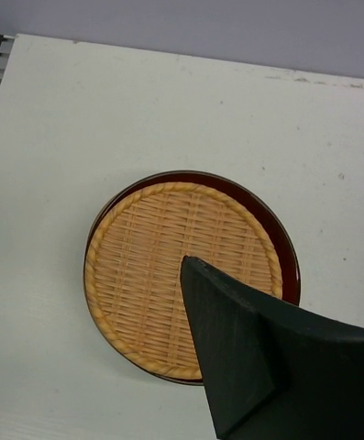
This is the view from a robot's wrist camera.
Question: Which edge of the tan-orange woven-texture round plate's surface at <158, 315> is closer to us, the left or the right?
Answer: Left

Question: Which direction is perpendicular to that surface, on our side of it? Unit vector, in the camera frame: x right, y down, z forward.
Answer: x=0.20, y=-0.28, z=-0.94

